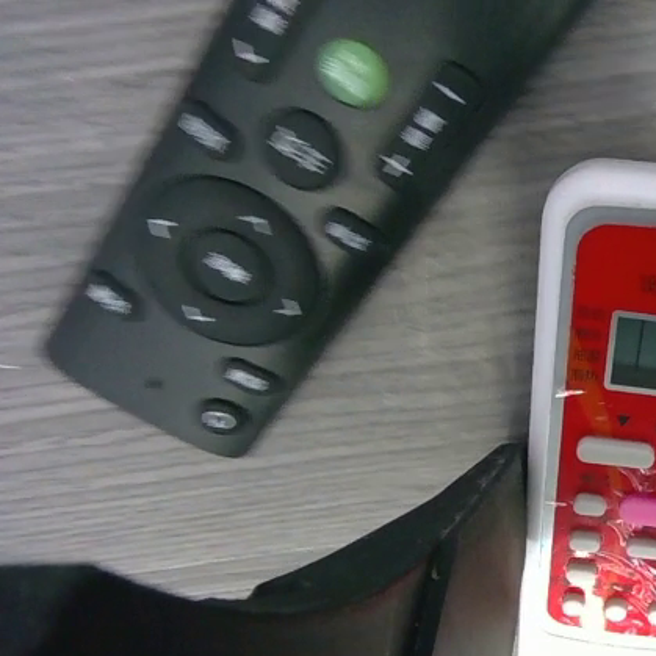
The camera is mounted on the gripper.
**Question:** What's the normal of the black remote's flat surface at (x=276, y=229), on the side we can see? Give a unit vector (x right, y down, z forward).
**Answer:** (-0.32, 0.44, -0.84)

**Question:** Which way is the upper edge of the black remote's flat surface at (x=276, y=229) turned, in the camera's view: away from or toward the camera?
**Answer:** toward

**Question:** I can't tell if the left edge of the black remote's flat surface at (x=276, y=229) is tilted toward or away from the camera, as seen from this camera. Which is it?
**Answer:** away

